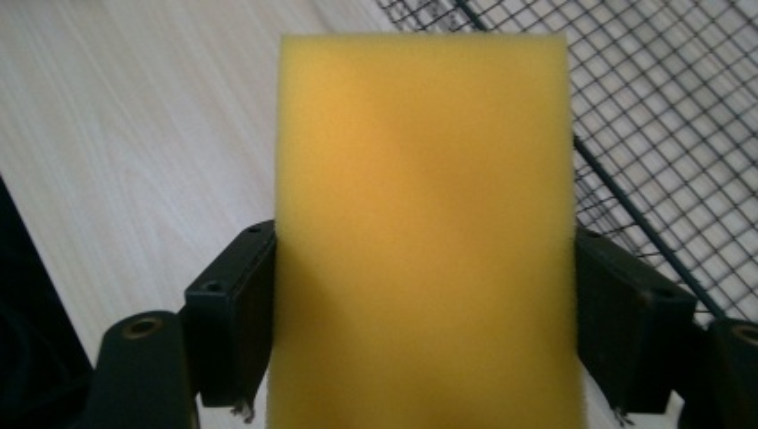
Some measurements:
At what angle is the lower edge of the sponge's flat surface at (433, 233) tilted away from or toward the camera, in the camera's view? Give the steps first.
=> Normal (right, down, forward): x=-0.01, y=-0.08, z=-1.00
Result: 2° toward the camera
